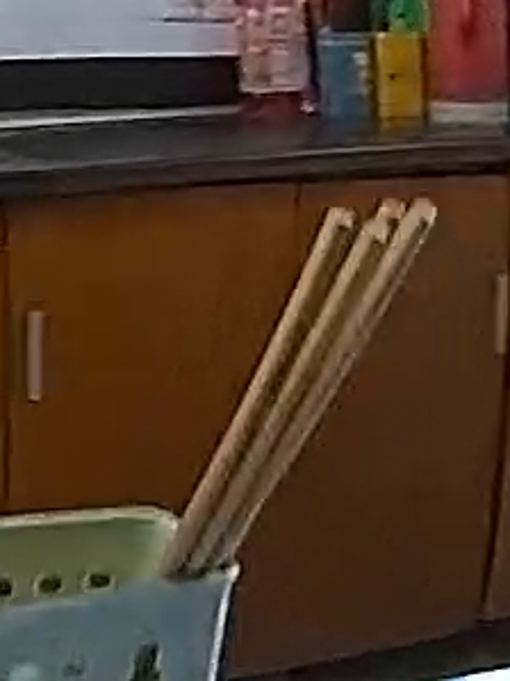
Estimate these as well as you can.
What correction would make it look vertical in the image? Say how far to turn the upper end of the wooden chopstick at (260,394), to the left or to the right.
turn it 26 degrees to the left
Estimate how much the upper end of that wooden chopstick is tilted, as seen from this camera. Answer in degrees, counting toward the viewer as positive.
17
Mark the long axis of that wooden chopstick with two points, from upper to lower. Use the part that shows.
(346,206) and (166,578)
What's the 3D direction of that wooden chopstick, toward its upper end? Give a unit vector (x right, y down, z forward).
x=0.43, y=-0.86, z=-0.26
